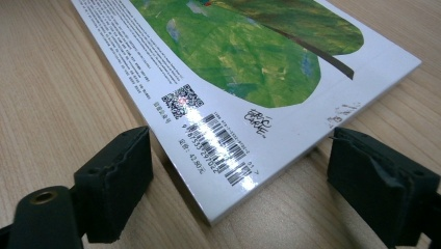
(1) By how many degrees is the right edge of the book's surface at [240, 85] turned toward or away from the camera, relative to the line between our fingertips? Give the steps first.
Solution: Normal (right, down, forward): x=-0.04, y=-0.47, z=-0.88
Line between the fingertips: x=1.00, y=0.01, z=0.01
Result: 3 degrees toward
